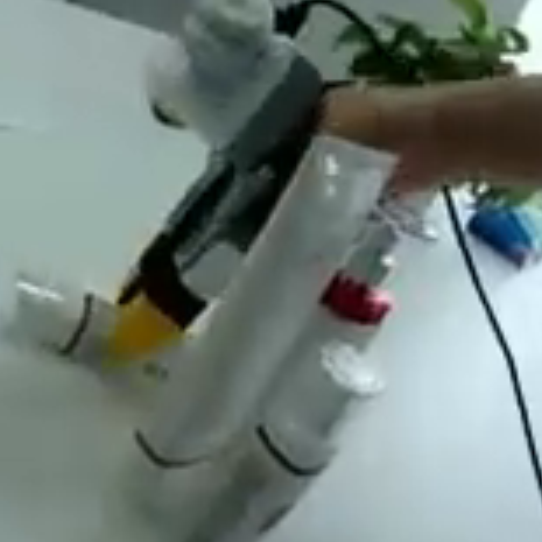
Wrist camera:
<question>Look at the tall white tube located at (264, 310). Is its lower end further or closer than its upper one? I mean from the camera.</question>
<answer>Further.</answer>
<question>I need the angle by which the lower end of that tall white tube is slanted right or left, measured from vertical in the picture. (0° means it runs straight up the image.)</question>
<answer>32° left.</answer>
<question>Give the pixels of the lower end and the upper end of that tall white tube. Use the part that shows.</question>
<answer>(154, 473) and (364, 141)</answer>
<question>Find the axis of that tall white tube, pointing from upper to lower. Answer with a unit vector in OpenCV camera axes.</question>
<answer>(-0.49, 0.80, 0.34)</answer>
